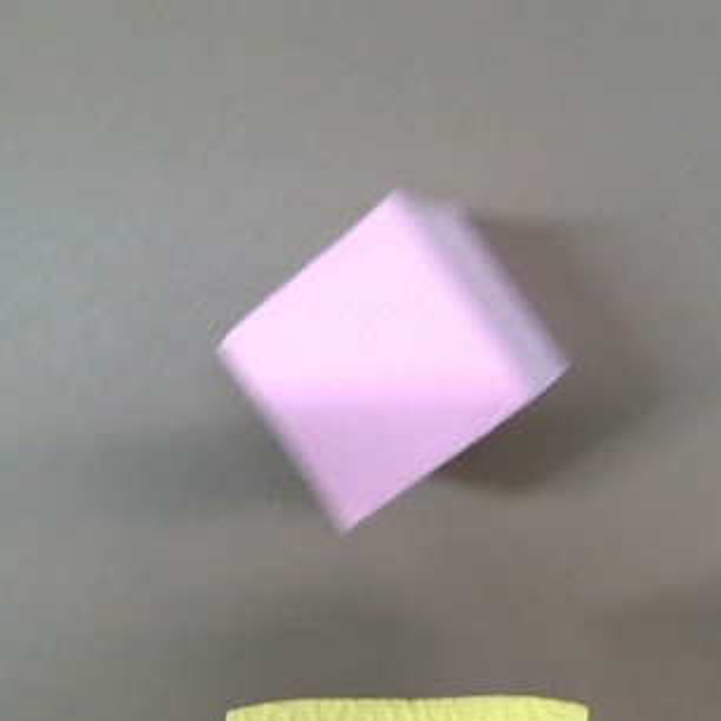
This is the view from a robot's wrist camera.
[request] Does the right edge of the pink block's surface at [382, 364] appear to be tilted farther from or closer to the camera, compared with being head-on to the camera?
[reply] Closer.
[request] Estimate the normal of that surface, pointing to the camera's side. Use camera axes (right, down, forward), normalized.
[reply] [-0.34, 0.07, -0.94]
